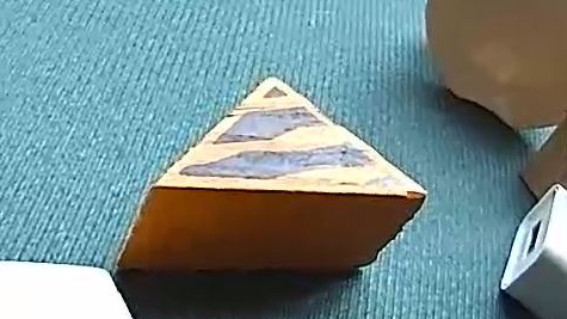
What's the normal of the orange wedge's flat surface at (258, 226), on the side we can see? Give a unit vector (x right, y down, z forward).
x=0.23, y=0.78, z=-0.58
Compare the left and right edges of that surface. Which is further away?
right
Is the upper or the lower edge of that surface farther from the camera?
lower
